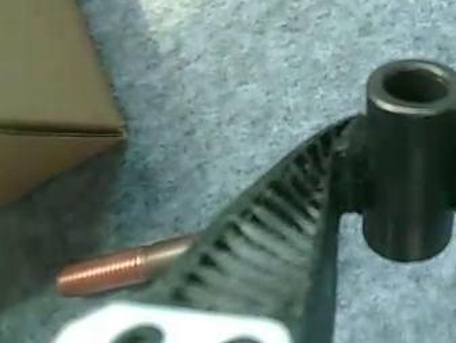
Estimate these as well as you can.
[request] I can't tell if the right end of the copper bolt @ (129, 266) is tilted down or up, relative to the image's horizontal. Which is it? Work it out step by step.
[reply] Ends: right (197, 244); left (57, 288)
Result: Up
